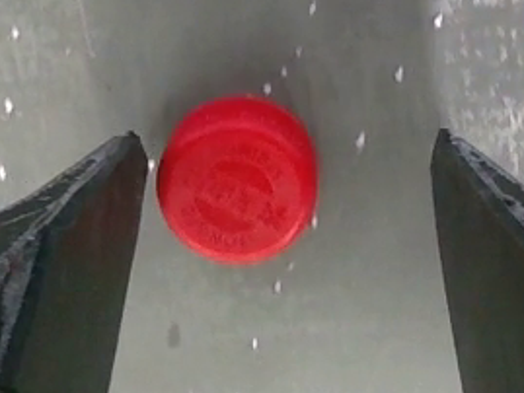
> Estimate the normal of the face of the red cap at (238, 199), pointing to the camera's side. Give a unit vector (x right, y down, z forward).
[0.01, 0.36, -0.93]
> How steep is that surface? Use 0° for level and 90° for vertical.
5°
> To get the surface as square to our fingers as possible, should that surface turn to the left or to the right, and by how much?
turn it 4° to the left
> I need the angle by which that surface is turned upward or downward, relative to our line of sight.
22° downward
